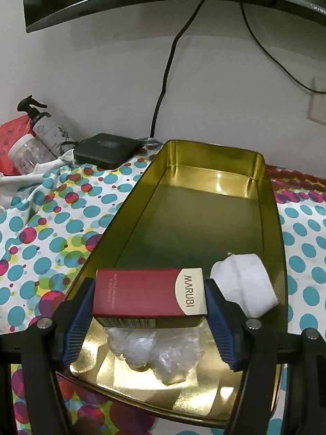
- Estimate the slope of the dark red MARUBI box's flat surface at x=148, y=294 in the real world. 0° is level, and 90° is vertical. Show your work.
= Normal (right, down, forward): [0.03, -0.61, -0.79]
Up: [-0.01, -0.73, -0.69]
Result: 9 degrees
